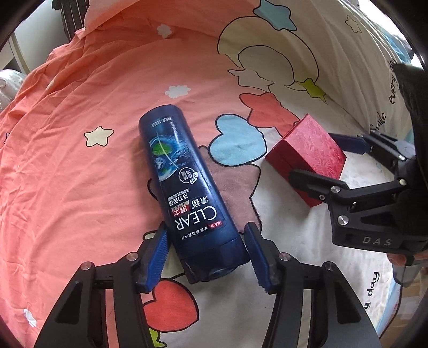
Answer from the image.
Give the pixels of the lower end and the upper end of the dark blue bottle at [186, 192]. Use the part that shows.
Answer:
[220, 276] and [157, 107]
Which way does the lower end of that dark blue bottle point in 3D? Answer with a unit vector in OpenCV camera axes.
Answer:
(0.38, 0.88, -0.28)
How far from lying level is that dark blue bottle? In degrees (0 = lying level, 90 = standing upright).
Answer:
1 degree.
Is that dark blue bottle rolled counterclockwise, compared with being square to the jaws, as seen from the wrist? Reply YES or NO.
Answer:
YES
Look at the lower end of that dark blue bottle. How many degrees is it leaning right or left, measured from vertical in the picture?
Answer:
21 degrees right.
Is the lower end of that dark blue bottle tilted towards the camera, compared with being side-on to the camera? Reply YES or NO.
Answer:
YES
